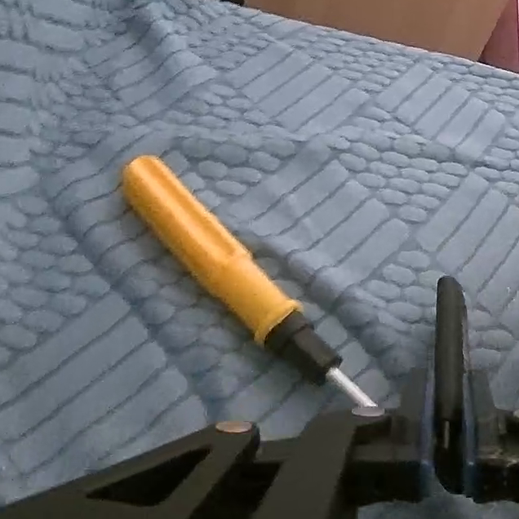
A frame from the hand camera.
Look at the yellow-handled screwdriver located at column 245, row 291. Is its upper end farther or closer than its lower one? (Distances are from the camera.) Farther
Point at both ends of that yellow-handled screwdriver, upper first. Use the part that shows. column 127, row 165 and column 371, row 410
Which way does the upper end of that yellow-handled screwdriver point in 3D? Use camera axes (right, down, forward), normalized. (-0.67, -0.64, 0.39)
